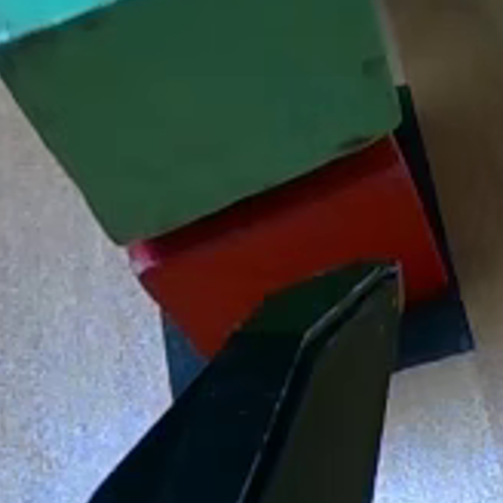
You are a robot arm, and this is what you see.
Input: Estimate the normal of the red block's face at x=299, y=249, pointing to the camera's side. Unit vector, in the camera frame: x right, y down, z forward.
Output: x=0.31, y=0.78, z=-0.55
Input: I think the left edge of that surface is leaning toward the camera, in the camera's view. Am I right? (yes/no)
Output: Yes.
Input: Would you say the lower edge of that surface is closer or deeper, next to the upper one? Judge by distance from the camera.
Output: Deeper.
